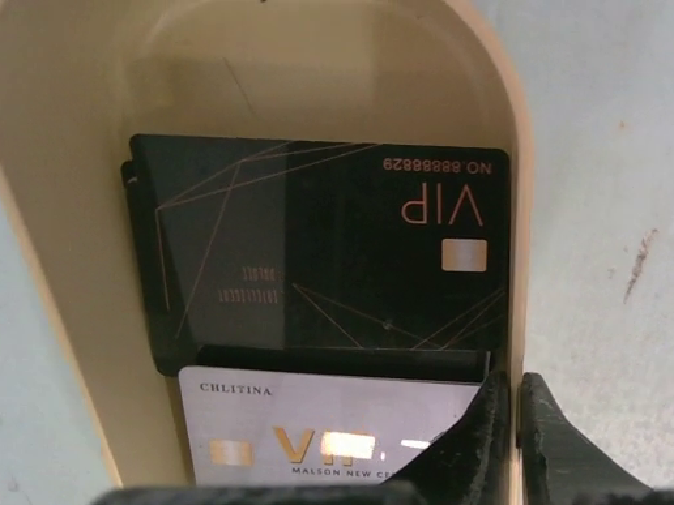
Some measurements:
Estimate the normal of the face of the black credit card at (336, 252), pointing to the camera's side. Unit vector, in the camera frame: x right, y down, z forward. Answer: x=-0.31, y=0.17, z=-0.94
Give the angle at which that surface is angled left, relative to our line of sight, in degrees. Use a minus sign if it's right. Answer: 18
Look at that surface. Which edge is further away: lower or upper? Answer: Lower
